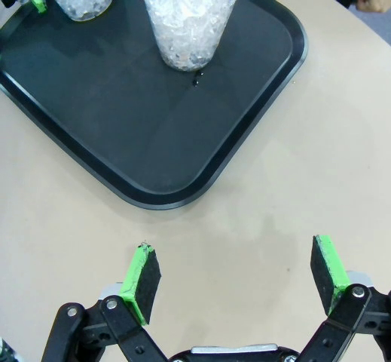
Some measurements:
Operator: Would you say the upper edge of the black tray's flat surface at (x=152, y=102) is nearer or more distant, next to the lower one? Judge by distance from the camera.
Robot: more distant
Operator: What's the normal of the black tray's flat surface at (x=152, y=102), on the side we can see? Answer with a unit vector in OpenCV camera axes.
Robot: x=0.02, y=-0.11, z=-0.99
